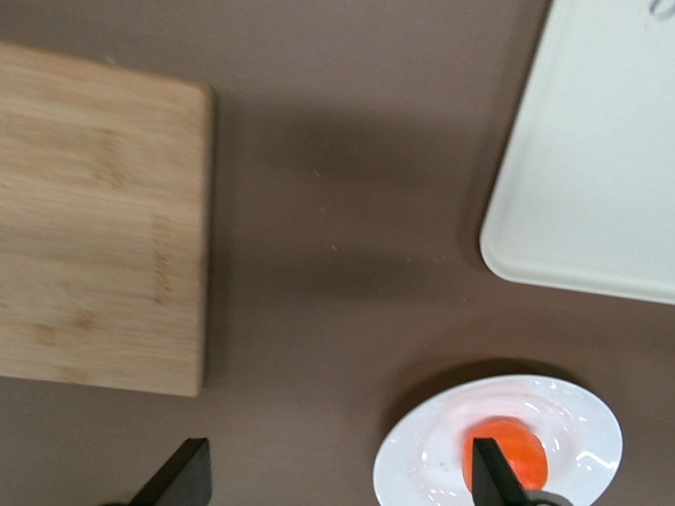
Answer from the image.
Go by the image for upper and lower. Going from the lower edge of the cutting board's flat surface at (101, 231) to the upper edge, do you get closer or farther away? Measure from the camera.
closer
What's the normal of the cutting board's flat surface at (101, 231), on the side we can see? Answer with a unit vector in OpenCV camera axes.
(-0.01, 0.41, -0.91)
